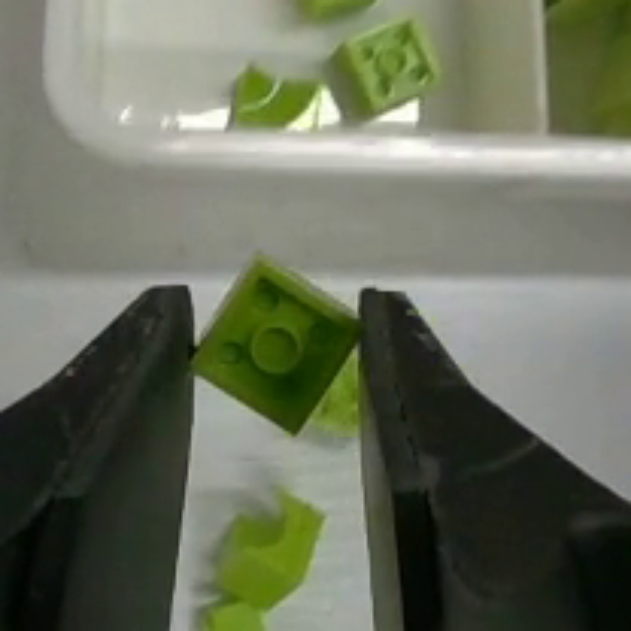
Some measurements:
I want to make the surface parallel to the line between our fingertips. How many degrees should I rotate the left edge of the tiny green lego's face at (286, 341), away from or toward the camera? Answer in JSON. {"turn": "toward", "degrees": 3}
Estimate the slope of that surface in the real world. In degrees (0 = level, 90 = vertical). 18 degrees.
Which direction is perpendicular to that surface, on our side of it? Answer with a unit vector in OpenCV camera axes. (-0.08, -0.15, -0.99)
